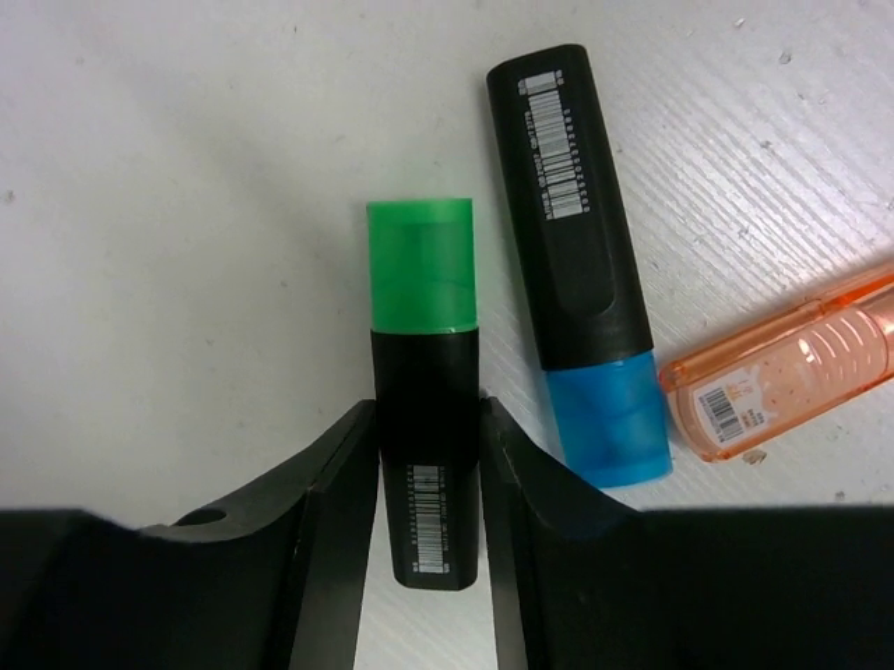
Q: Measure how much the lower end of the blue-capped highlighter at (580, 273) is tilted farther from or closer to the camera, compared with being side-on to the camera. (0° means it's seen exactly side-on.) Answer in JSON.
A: {"direction": "none", "degrees": 0}
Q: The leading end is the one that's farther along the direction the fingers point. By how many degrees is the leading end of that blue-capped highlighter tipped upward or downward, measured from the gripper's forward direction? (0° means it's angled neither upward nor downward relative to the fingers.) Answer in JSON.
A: {"direction": "up", "degrees": 44}
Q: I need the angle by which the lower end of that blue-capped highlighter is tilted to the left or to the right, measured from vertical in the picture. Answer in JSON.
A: {"direction": "right", "degrees": 12}
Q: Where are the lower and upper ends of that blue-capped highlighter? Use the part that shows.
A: (625, 484) and (532, 53)
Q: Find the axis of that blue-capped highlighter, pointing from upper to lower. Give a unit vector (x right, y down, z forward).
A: [0.23, 0.97, 0.05]
